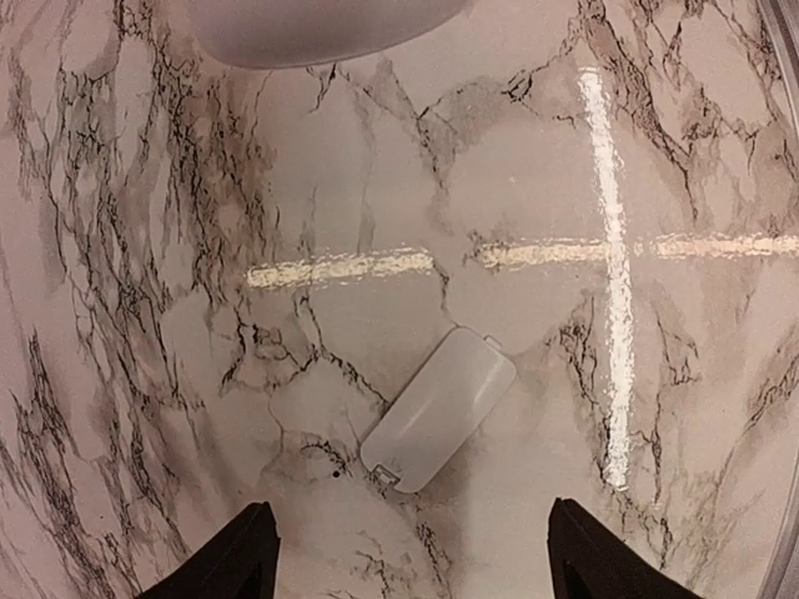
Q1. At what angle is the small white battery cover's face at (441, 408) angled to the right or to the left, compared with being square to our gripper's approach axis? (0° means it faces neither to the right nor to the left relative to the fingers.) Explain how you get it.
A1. Normal (right, down, forward): x=-0.14, y=0.03, z=-0.99
Fingers: x=0.02, y=-0.39, z=0.92
Result: 7° to the left

